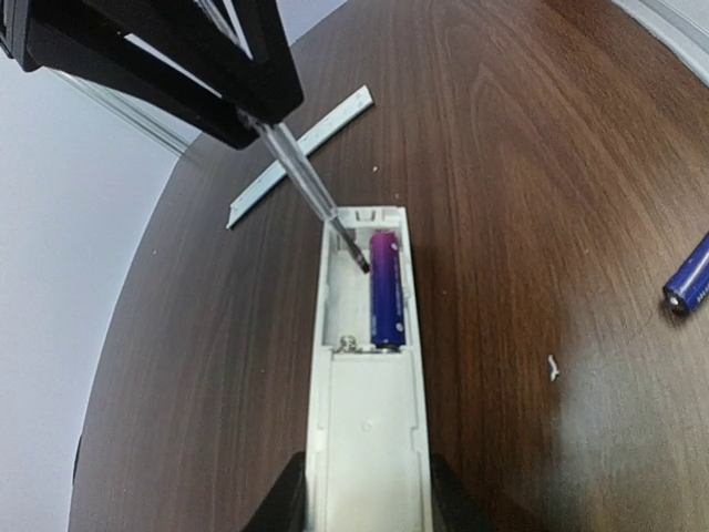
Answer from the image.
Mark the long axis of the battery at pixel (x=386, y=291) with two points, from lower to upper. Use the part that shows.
(x=389, y=350) and (x=383, y=232)
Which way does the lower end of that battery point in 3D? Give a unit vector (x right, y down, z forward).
[-0.01, 0.77, -0.63]
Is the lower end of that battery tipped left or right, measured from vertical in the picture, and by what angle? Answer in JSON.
{"direction": "right", "degrees": 3}
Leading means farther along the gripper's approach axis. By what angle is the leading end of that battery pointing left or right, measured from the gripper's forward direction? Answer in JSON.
{"direction": "left", "degrees": 1}
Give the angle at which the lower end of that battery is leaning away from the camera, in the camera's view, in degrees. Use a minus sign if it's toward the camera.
-36
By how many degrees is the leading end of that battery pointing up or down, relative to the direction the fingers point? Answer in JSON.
{"direction": "up", "degrees": 28}
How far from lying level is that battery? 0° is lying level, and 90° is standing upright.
3 deg.
